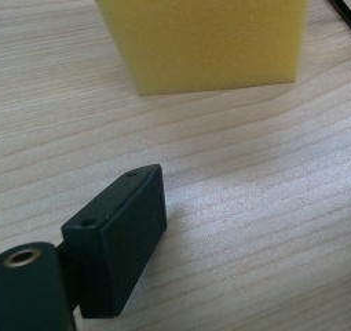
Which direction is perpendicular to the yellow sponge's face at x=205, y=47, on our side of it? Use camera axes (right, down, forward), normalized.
(0.00, 0.87, -0.50)
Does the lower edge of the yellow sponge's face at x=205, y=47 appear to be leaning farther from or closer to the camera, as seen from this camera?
Farther.
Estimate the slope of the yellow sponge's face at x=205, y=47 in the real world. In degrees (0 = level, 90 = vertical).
89 deg.
